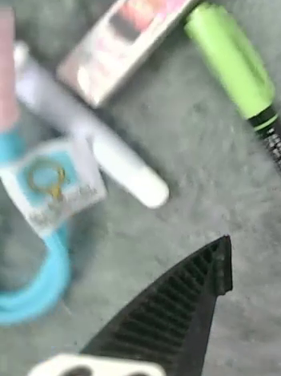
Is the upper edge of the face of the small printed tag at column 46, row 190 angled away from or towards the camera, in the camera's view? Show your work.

Normal (right, down, forward): (0.56, 0.16, -0.81)
Result: towards

